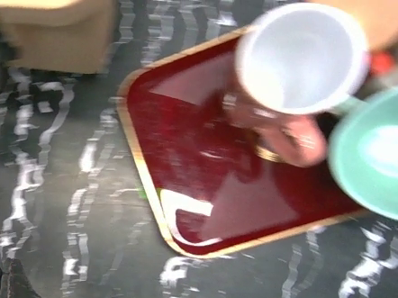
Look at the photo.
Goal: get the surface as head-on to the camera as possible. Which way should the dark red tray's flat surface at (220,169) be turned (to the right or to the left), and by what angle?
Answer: Turn it 14° to the left.
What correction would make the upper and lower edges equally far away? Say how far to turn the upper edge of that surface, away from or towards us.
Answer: Turn it 8° towards us.
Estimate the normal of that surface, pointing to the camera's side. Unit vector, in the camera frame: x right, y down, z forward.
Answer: x=0.20, y=-0.18, z=-0.96
